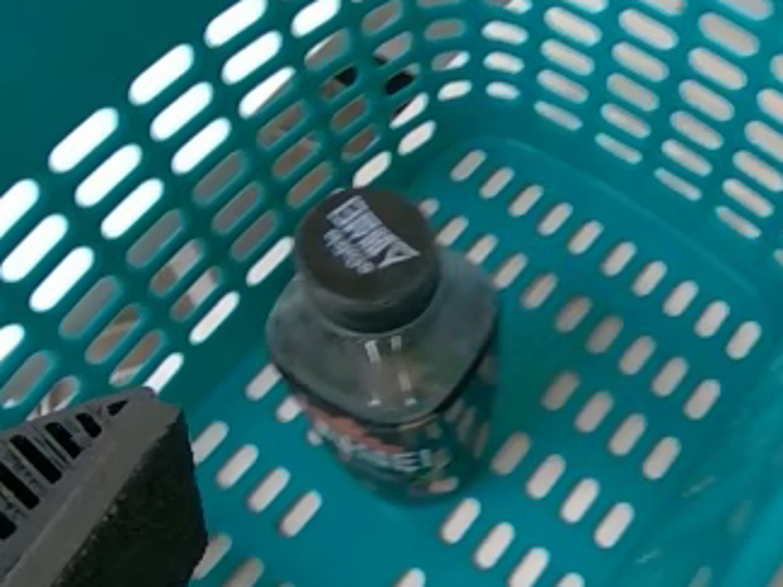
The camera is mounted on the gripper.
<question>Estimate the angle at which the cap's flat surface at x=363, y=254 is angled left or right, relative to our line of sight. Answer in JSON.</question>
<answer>{"direction": "left", "degrees": 8}</answer>
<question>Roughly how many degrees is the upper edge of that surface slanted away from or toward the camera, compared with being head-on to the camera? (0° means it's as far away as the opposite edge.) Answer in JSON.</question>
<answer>{"direction": "away", "degrees": 30}</answer>
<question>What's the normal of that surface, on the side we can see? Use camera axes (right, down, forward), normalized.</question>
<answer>x=-0.10, y=-0.47, z=-0.88</answer>
